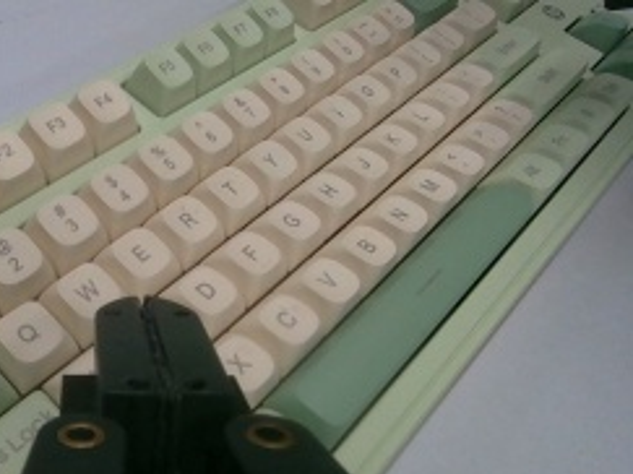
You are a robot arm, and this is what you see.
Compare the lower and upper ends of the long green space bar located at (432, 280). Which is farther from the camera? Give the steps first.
Ends: upper (617, 77); lower (295, 434)
Axis, lower to upper (right, down, forward): [0.50, -0.47, 0.72]
Result: upper

